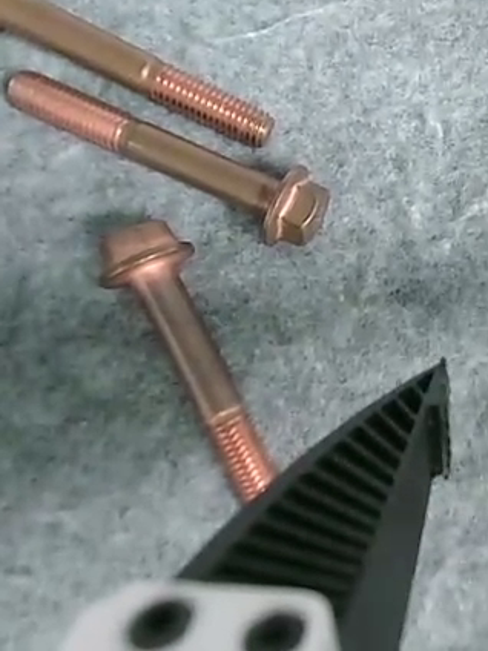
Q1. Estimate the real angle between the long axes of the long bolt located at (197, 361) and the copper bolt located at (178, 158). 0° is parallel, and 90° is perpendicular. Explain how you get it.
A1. Ends: upper (127, 226); lower (264, 492)
Axis, lower to upper (right, down, forward): [-0.44, -0.89, 0.07]
Other ends: right (322, 223); left (8, 82)
Other axis, left to right: [0.87, 0.42, -0.26]
Result: 39 degrees

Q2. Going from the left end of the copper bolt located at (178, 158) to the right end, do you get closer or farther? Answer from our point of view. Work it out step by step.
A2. Ends: right (322, 223); left (8, 82)
Axis, left to right (right, down, forward): [0.87, 0.42, -0.26]
Result: Closer

